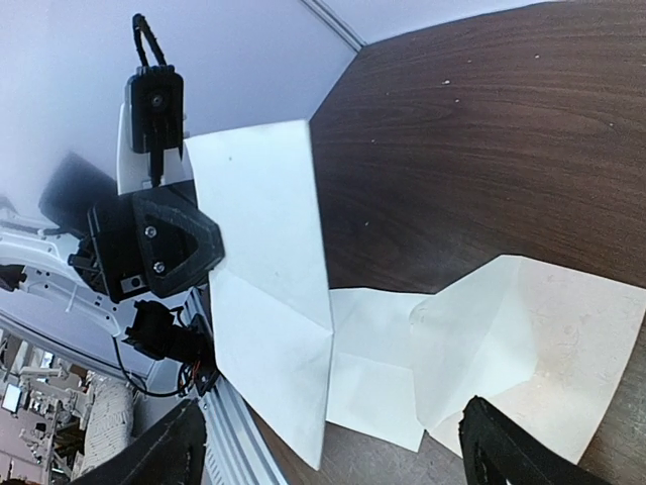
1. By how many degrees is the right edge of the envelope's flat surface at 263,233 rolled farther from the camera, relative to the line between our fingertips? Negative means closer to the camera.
-48
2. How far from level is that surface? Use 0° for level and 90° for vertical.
42°
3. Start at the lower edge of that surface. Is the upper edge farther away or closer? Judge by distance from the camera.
closer
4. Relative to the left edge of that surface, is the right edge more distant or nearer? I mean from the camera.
nearer
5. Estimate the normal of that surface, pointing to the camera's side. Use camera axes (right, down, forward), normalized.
[-0.75, 0.27, -0.61]
